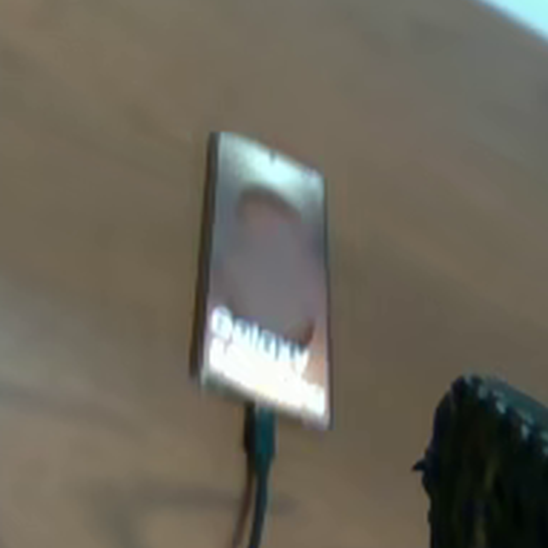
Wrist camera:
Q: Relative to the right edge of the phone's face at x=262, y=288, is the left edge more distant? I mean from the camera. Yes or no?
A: No
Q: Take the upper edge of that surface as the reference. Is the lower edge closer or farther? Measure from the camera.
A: Closer
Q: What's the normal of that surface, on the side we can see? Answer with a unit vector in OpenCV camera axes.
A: x=0.62, y=-0.43, z=-0.65
